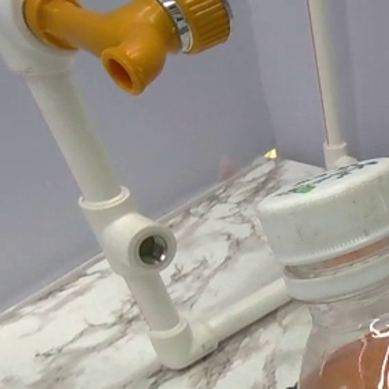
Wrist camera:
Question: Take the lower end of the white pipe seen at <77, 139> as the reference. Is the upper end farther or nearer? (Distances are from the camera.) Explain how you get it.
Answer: Ends: upper <44, 71>; lower <107, 199>
Axis, lower to upper (right, down, forward): (-0.17, -0.71, -0.68)
Result: Nearer

